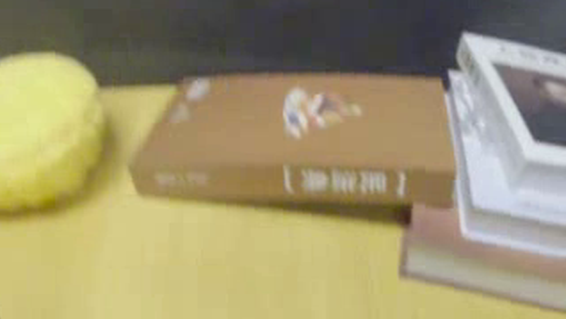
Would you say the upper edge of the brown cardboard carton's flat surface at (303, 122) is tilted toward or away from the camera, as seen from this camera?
away from the camera
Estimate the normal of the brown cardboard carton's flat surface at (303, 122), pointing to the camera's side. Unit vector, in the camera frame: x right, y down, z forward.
x=-0.08, y=-0.82, z=-0.56
